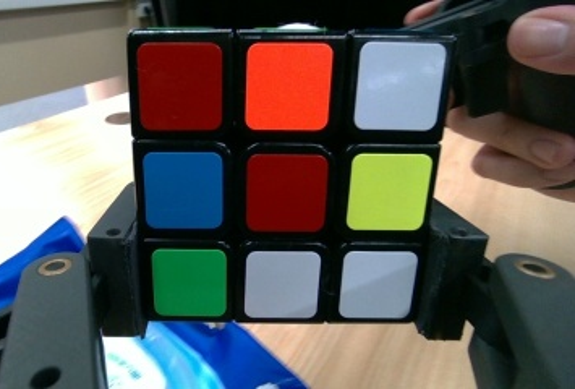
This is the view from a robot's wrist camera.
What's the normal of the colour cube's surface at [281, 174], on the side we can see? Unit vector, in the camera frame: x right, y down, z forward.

x=0.13, y=0.25, z=-0.96

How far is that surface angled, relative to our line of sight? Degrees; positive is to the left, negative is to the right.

-6

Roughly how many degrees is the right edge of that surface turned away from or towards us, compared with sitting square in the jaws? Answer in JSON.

{"direction": "towards", "degrees": 1}

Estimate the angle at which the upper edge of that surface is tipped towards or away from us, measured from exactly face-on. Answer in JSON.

{"direction": "towards", "degrees": 11}

